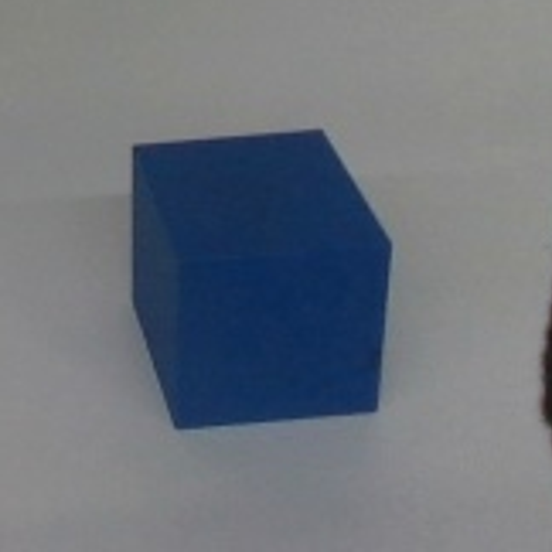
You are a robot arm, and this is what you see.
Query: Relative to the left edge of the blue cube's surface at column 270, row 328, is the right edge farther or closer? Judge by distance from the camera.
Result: Farther
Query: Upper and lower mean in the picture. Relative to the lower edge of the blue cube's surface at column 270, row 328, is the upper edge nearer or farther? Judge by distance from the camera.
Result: Nearer
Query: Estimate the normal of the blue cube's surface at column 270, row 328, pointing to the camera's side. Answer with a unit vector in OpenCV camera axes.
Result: (0.22, 0.60, -0.77)
